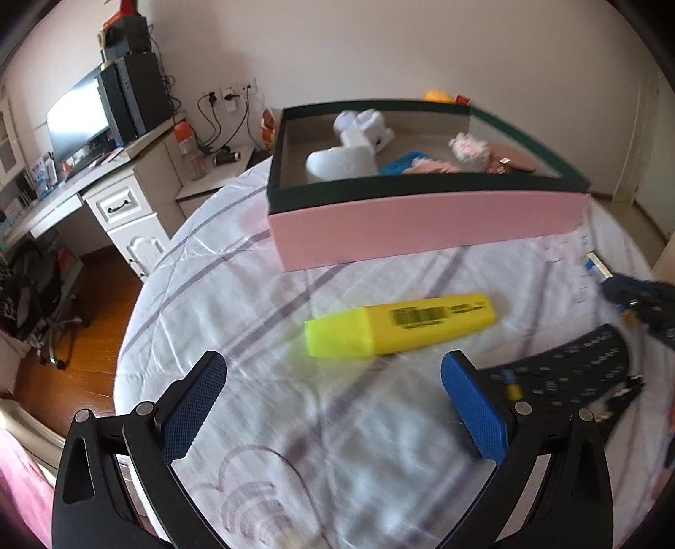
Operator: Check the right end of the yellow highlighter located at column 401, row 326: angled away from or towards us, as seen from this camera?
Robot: Away from us.
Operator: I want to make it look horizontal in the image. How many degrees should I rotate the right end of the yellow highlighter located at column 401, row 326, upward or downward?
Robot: Turn it downward by 10 degrees.
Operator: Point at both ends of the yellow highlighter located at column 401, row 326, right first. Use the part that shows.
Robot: column 494, row 307 and column 305, row 341
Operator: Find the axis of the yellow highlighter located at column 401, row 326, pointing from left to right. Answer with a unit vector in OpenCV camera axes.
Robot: x=0.99, y=-0.12, z=0.09
